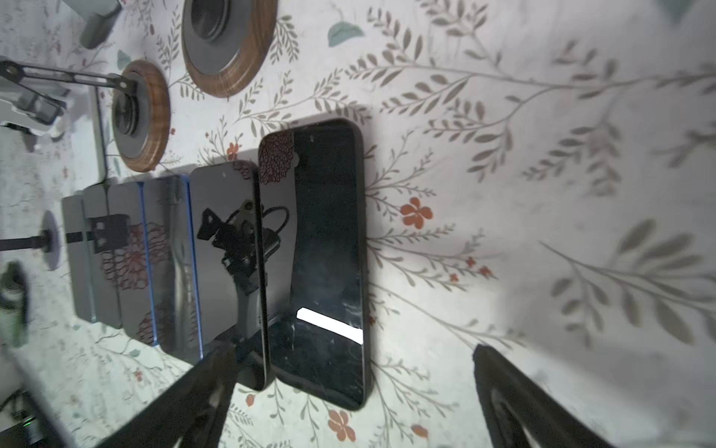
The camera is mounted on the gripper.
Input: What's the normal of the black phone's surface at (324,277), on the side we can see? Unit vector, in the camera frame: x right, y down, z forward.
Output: x=-0.46, y=0.11, z=-0.88
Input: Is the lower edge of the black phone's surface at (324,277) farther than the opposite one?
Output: yes
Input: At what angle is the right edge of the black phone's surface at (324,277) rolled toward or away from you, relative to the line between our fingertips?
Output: toward by 28 degrees
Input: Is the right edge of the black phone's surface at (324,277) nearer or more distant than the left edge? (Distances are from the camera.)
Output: nearer
